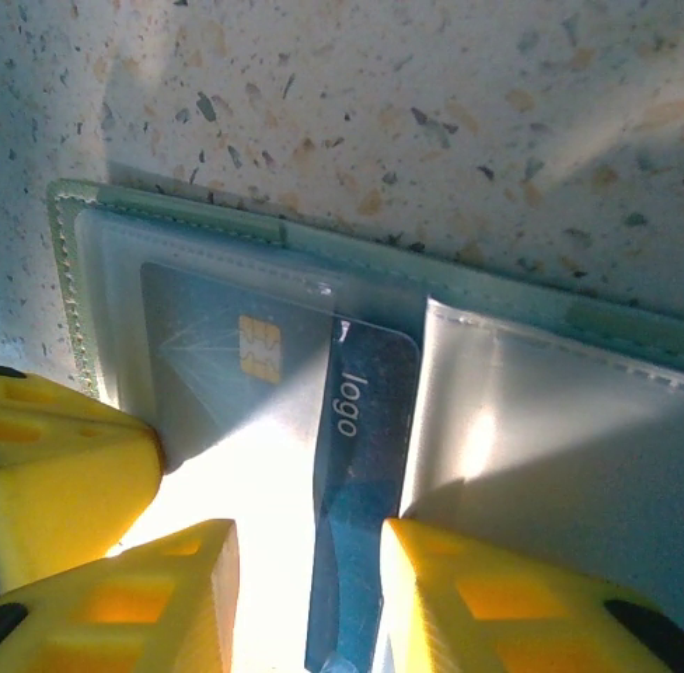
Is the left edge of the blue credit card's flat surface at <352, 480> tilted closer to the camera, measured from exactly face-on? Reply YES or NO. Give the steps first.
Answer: Normal (right, down, forward): [-0.50, 0.33, -0.80]
Result: NO
